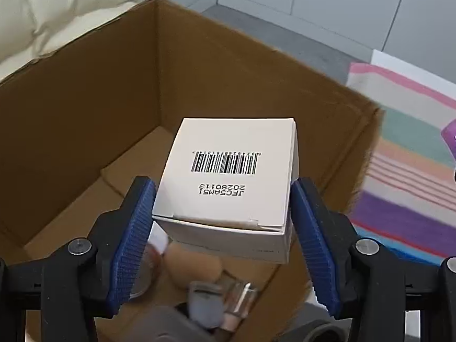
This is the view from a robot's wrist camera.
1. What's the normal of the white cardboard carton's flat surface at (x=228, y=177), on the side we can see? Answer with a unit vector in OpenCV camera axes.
(-0.18, -0.48, -0.86)
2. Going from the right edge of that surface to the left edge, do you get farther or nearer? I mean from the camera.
Farther.
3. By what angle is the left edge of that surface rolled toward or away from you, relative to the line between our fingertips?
Away by 13°.
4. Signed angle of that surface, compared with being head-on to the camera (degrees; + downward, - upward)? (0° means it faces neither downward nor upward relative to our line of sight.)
-28
